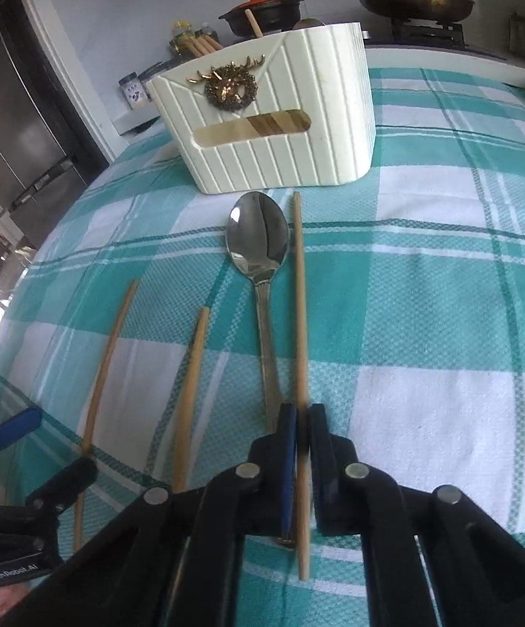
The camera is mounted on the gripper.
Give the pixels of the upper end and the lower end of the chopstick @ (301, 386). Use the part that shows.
(298, 191) and (304, 579)
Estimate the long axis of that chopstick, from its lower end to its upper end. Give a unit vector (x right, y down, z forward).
x=0.05, y=-0.83, z=0.55
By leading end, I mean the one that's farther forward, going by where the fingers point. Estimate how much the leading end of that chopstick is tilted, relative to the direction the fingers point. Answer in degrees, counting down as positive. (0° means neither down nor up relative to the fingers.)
-45
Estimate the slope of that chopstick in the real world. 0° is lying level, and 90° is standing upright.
0 degrees
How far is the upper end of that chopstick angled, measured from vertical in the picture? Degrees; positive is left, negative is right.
1
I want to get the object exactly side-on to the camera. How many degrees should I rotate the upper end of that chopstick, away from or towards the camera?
turn it 32 degrees towards the camera
